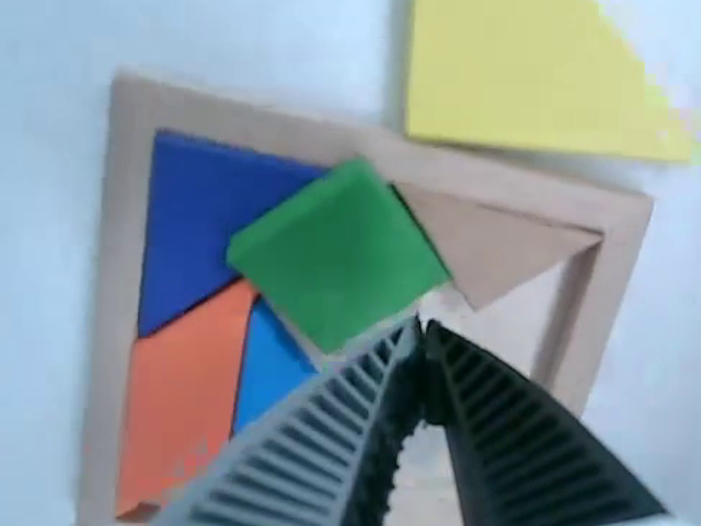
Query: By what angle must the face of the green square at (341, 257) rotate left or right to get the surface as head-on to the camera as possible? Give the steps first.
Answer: Normal (right, down, forward): [-0.10, 0.42, -0.90]
Result: turn it right by 7 degrees
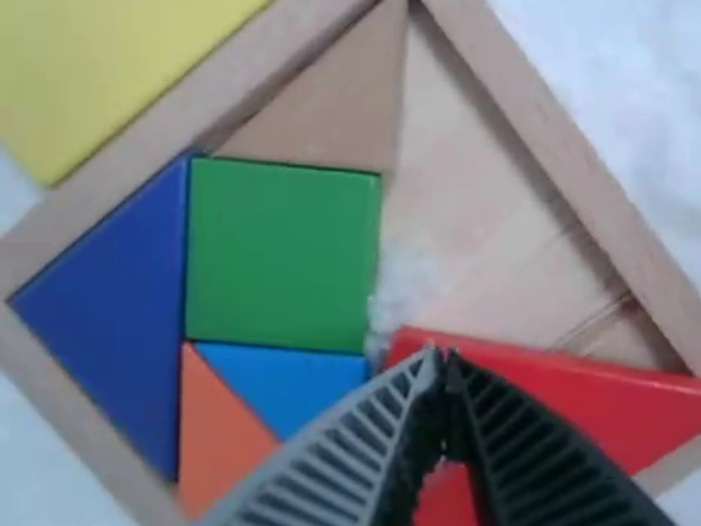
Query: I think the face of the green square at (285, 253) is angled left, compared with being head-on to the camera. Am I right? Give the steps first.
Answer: Normal (right, down, forward): [-0.18, 0.22, -0.96]
Result: yes
